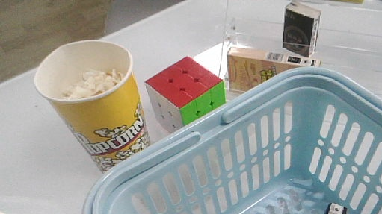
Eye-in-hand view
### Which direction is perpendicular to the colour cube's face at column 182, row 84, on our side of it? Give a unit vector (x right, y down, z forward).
(-0.14, -0.71, -0.69)

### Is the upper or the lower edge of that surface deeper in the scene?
Upper

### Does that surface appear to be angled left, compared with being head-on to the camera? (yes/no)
Yes

